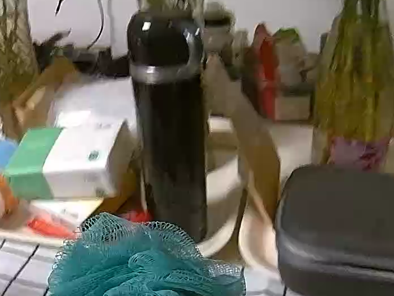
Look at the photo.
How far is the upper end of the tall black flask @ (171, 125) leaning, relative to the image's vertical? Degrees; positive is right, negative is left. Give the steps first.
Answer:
Ends: upper (159, 9); lower (181, 243)
Result: -5
